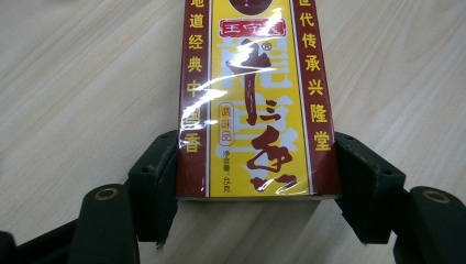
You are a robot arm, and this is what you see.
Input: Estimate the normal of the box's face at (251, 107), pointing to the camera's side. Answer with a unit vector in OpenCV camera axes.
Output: [-0.02, -0.27, -0.96]
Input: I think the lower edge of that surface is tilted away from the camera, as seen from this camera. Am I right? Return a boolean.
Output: false
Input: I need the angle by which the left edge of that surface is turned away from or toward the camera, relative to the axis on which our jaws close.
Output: 1 degree away
